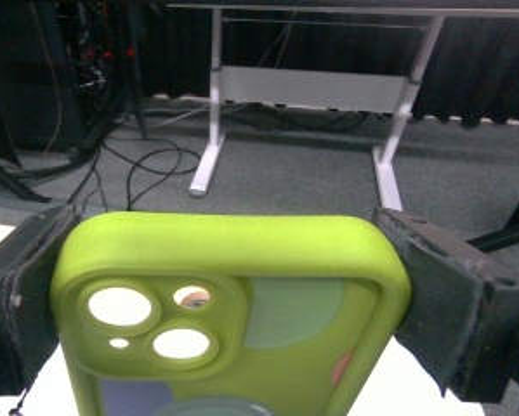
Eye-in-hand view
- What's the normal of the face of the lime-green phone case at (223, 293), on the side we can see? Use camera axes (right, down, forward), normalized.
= (0.20, 0.52, -0.83)
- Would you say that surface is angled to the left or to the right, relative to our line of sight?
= right
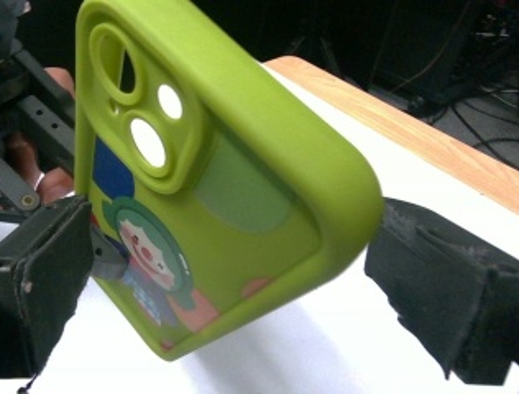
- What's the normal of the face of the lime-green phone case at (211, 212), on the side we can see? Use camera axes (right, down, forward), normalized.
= (-0.55, 0.52, -0.65)
